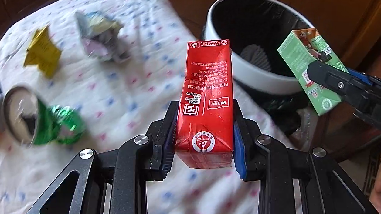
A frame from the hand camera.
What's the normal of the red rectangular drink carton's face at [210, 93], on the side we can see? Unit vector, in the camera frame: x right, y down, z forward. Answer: x=-0.22, y=-0.47, z=-0.85
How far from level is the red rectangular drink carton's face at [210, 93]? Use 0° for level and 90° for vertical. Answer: 15 deg.
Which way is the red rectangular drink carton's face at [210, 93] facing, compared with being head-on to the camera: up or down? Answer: Up.
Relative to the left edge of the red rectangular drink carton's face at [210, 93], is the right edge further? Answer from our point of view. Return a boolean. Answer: False
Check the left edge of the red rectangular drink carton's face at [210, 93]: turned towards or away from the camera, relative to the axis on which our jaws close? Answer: Away from the camera.
